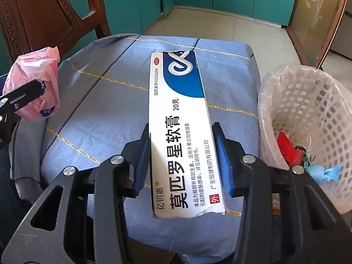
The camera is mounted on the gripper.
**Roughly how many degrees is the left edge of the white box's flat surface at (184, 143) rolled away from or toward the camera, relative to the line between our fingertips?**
away by 3°

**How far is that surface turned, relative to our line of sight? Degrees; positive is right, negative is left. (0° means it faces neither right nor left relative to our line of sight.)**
-2

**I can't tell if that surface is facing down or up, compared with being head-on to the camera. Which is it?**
up

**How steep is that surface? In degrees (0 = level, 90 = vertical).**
4°

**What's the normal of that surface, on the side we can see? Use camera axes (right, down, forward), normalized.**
[-0.08, -0.42, -0.91]

